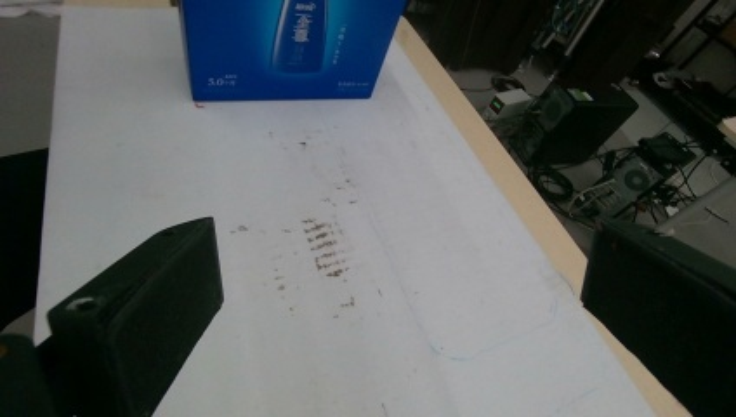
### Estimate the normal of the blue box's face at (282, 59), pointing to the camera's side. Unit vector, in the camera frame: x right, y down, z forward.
(0.34, 0.80, -0.49)

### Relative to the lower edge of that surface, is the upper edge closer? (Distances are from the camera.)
yes

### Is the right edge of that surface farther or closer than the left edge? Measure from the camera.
farther

